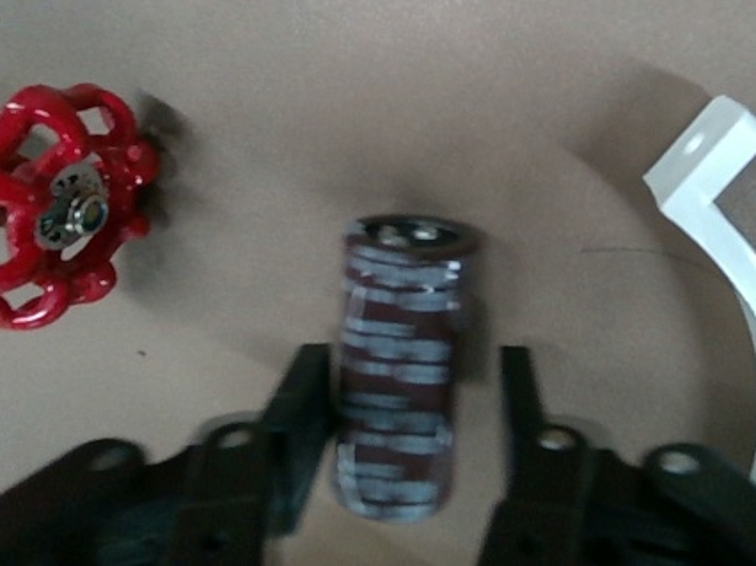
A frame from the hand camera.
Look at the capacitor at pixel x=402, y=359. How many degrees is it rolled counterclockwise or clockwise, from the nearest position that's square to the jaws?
CW by 8 degrees
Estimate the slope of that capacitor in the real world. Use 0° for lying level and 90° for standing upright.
4 degrees
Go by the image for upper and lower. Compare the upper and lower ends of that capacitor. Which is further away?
lower
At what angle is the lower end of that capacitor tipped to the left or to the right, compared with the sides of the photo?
left by 7 degrees
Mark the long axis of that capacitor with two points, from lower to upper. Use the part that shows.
x=383, y=520 and x=419, y=215
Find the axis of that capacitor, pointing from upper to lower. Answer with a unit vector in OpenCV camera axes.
(-0.10, 0.95, 0.30)
